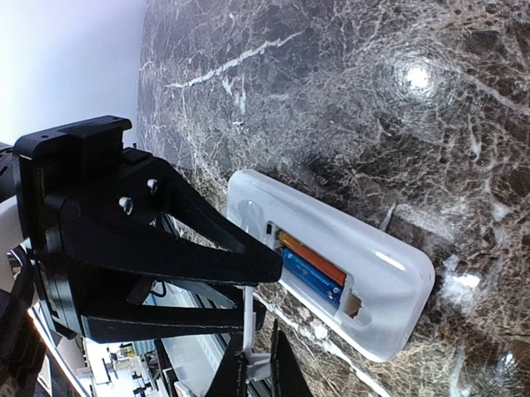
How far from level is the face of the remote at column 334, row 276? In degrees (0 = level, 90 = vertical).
1 degree

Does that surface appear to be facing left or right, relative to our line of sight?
left

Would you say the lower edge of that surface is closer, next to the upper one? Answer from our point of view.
no

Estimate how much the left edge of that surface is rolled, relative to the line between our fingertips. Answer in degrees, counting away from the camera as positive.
57

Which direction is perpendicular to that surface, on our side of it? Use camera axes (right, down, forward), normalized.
[-0.82, 0.10, -0.56]

